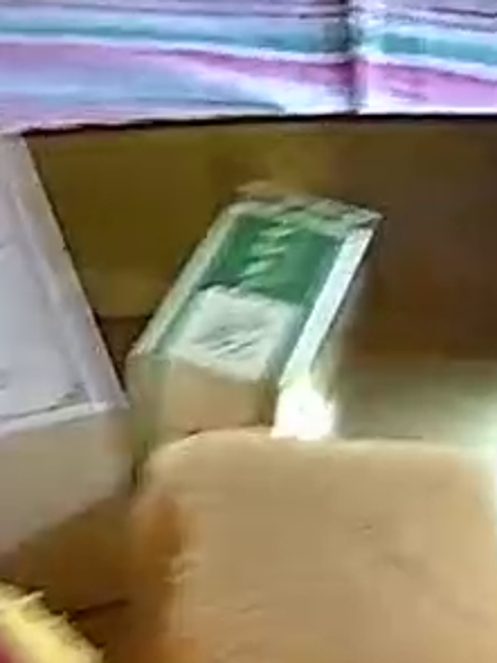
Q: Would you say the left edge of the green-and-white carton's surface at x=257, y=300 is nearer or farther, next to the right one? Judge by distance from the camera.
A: nearer
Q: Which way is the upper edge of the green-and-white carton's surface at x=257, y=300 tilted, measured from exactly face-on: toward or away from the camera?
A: away
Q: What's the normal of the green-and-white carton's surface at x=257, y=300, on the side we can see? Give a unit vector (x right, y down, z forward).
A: x=0.10, y=-0.79, z=-0.60
